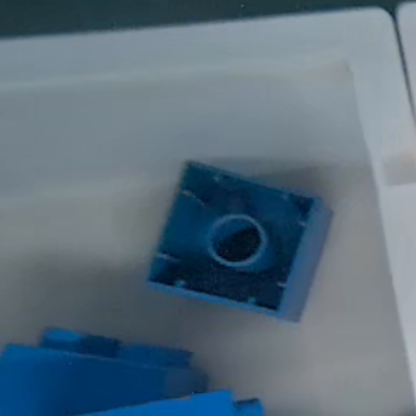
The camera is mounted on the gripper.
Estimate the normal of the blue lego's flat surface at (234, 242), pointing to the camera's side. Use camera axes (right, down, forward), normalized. [-0.24, -0.04, -0.97]
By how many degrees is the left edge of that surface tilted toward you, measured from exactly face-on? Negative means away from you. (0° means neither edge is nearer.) -13
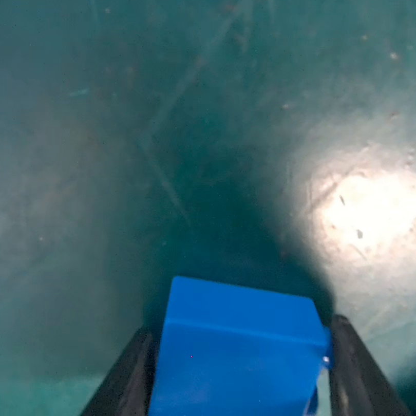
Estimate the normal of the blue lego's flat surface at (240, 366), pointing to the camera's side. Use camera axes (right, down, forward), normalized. [-0.02, 0.40, -0.92]
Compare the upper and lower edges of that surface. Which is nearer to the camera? The upper edge
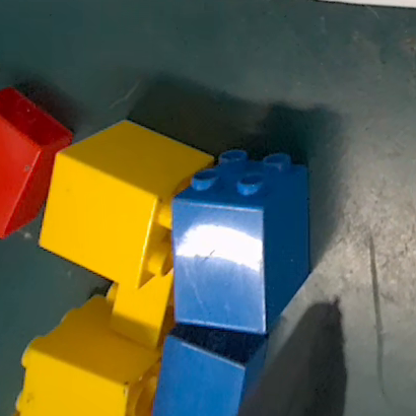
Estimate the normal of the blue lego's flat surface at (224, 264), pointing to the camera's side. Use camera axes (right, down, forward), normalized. [-0.49, 0.37, -0.78]
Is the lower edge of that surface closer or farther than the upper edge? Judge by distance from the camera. Farther
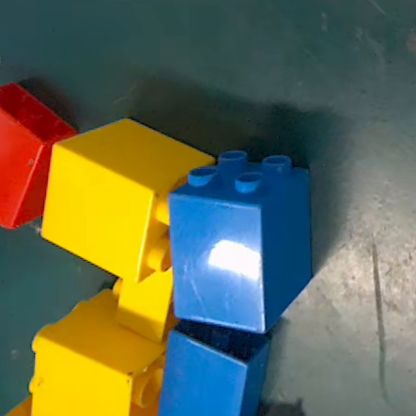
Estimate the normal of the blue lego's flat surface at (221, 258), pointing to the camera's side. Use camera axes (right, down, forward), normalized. [-0.54, 0.35, -0.77]
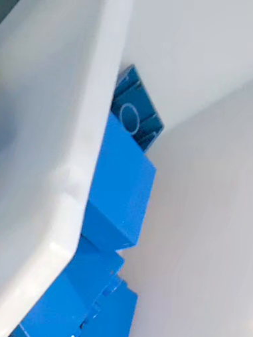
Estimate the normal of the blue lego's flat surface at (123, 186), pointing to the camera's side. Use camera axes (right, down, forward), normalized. [0.78, -0.27, -0.56]
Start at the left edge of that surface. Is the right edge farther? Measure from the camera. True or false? True
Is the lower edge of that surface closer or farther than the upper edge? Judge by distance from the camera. Closer
